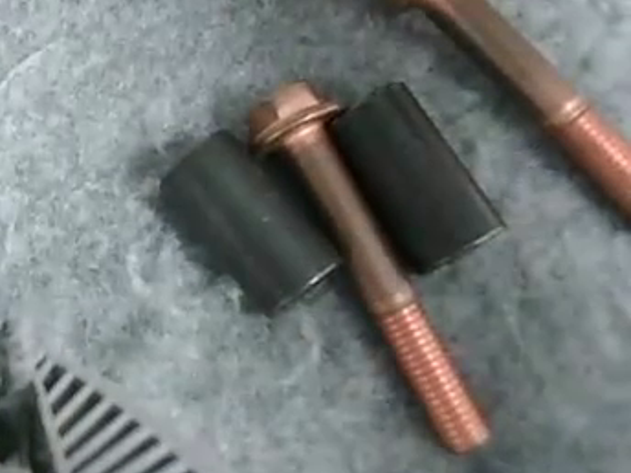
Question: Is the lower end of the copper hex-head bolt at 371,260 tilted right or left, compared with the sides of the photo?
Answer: Right.

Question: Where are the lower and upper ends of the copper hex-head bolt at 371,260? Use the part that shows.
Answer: 474,449 and 277,89

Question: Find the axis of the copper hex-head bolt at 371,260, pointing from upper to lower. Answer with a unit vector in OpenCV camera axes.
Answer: (0.45, 0.89, -0.02)

